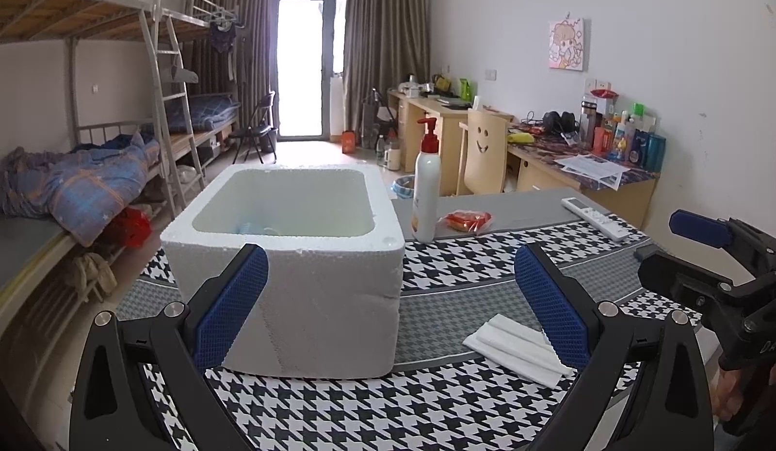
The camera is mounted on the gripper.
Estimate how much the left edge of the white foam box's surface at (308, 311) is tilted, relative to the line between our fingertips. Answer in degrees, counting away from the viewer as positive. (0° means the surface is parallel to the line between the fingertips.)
-8
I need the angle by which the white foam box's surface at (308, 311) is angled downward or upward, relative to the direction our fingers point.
2° downward
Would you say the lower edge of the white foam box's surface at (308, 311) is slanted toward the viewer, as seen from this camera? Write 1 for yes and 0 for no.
0
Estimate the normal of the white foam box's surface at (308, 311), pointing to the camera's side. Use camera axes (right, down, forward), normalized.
[0.14, 0.50, -0.85]
